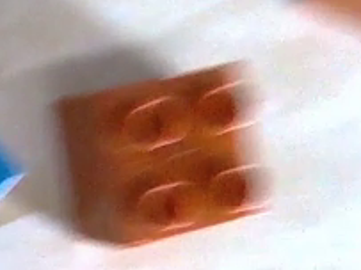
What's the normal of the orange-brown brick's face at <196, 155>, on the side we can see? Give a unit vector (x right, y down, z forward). x=0.45, y=-0.06, z=-0.89
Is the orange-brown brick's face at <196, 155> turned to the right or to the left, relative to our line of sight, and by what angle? 28° to the right.
